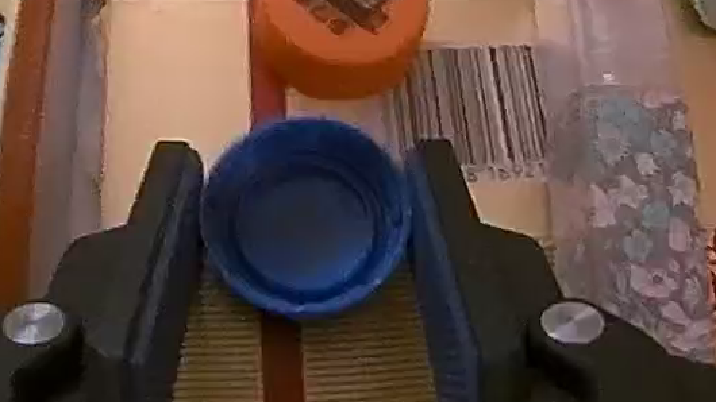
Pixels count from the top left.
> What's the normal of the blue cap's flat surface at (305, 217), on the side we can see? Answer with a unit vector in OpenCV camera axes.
x=0.01, y=0.08, z=-1.00
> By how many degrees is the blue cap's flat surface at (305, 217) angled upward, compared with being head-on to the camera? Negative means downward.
-6
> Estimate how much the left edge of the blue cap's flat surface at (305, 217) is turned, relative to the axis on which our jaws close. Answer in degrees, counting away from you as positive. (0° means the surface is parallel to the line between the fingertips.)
4
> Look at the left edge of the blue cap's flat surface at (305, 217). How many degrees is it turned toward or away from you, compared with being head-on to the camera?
away from me by 3 degrees
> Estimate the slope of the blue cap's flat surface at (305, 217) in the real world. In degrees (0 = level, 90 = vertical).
29 degrees
